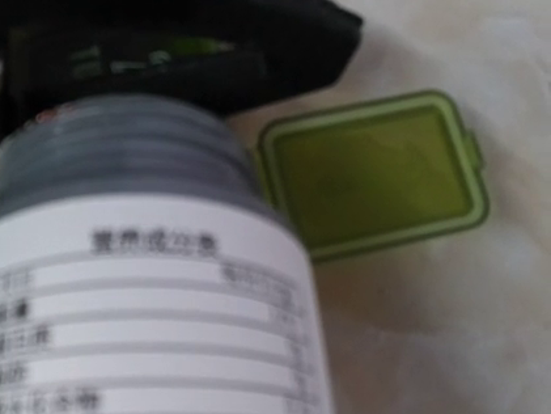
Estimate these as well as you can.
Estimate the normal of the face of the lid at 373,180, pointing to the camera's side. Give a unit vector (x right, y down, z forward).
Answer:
x=0.04, y=-0.27, z=-0.96
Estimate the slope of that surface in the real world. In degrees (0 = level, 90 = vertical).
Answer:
1 degree
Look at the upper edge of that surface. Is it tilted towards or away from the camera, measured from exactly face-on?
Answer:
away
